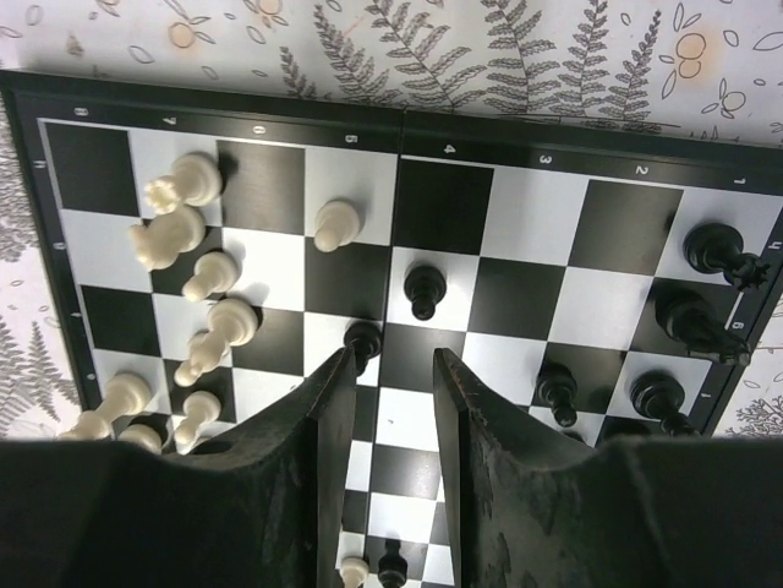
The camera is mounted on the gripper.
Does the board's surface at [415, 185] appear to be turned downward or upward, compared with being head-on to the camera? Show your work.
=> Normal (right, down, forward): (-0.10, 0.42, -0.90)
Result: downward
